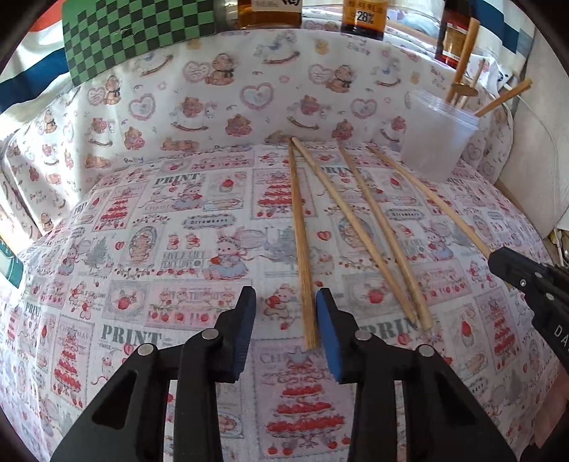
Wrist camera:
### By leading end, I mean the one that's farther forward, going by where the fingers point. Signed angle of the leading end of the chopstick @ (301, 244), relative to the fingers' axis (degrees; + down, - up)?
-35

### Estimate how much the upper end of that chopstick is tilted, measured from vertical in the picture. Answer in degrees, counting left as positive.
6

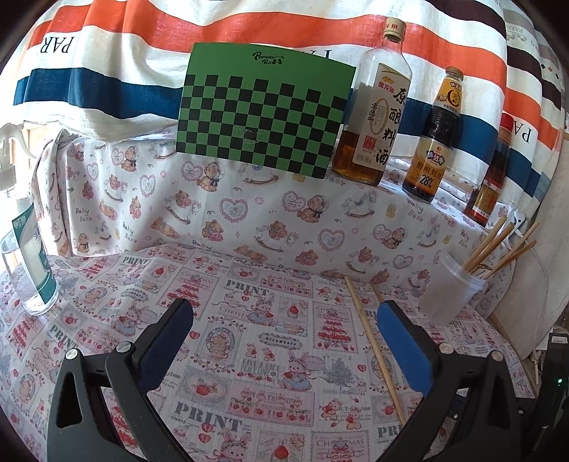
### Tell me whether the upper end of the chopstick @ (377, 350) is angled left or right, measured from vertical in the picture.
Left

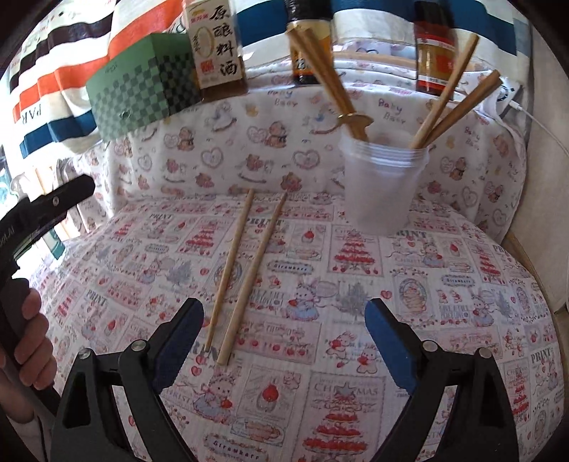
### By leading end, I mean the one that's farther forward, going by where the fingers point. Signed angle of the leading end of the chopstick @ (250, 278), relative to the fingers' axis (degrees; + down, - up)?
-27

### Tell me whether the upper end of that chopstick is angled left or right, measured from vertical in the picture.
Right

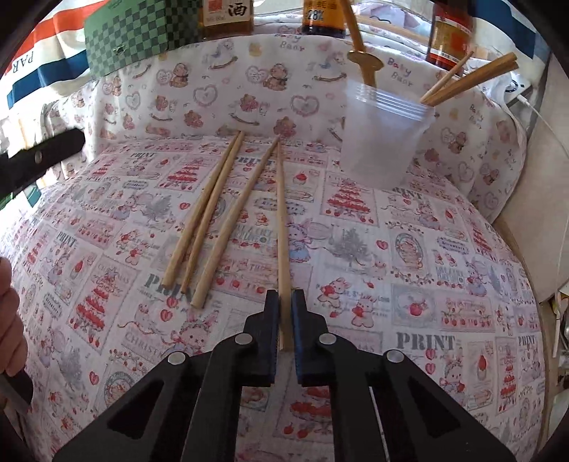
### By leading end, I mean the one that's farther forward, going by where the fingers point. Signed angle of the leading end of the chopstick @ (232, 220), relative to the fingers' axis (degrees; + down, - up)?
-35

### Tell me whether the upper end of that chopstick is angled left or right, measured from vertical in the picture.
Right

